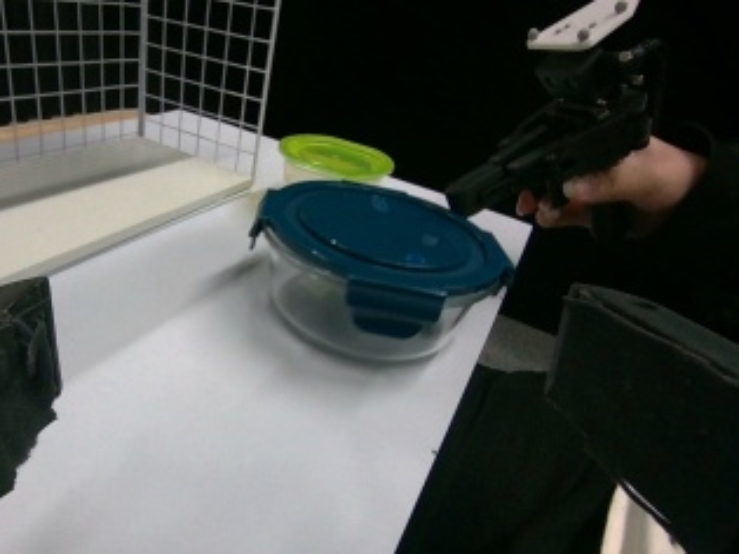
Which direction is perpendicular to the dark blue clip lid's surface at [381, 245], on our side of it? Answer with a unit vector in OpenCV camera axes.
[0.26, -0.82, -0.50]
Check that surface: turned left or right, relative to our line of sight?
Right.
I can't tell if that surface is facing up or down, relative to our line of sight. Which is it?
Up.
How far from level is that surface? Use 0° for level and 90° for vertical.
3°.
